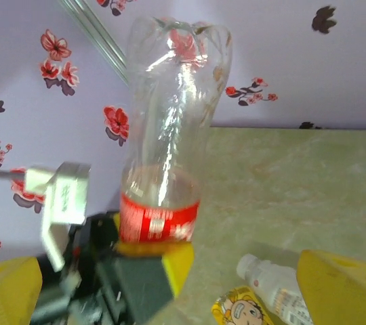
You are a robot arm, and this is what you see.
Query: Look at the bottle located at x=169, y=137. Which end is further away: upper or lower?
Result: the lower end
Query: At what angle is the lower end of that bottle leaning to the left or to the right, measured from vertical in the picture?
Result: 9 degrees to the left
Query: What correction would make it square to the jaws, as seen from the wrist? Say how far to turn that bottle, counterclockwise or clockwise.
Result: turn it 10 degrees counterclockwise
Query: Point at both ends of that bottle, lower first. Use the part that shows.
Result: x=151, y=246 and x=187, y=20
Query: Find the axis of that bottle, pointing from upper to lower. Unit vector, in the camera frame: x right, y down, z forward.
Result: [-0.17, 0.96, 0.24]
